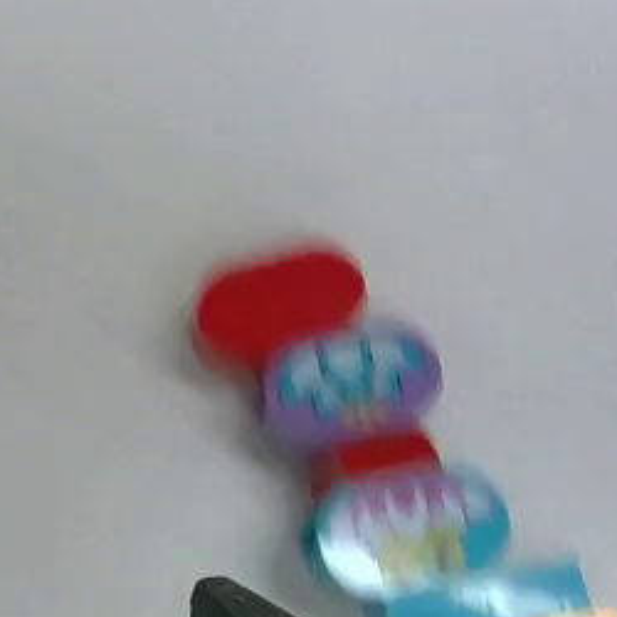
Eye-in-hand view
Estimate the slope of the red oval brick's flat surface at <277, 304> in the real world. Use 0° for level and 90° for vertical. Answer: 0°
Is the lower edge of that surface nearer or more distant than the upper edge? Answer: nearer
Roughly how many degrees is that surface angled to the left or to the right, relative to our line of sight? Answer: 8° right
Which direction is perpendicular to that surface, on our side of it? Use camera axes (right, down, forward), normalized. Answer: [0.15, -0.32, -0.93]
